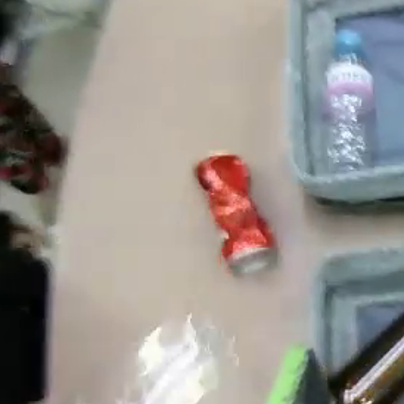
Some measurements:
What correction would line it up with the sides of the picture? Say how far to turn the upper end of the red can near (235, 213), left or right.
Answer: Turn it 18 degrees right
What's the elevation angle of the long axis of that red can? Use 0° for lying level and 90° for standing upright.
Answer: 5 degrees
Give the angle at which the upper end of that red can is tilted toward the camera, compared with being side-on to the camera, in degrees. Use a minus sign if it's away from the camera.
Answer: -31
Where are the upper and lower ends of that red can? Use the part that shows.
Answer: (217, 154) and (256, 271)
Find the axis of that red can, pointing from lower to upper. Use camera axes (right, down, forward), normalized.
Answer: x=-0.24, y=-0.81, z=0.54
